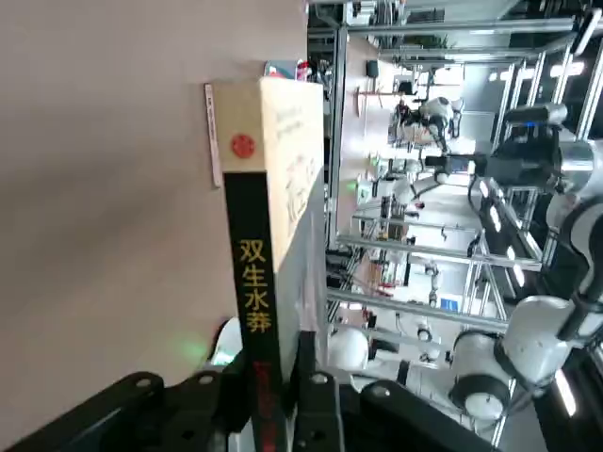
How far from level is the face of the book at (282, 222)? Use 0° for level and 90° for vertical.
9°.
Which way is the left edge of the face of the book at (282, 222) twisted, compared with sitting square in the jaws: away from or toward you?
Toward me.
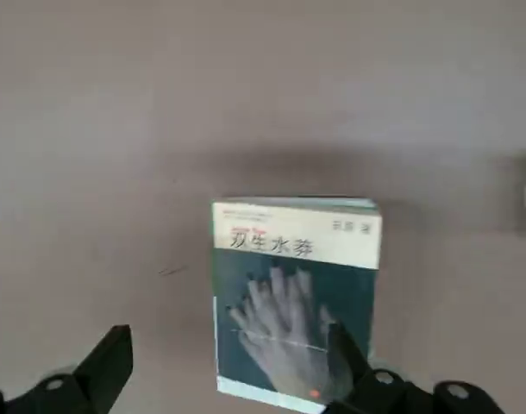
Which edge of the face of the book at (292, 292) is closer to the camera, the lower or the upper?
The upper edge.
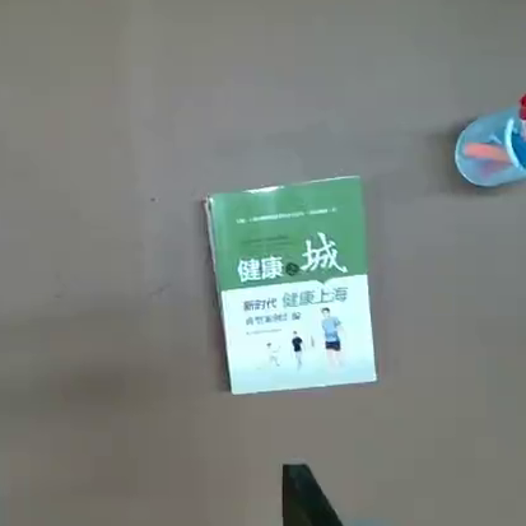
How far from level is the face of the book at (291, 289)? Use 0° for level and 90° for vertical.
1°.
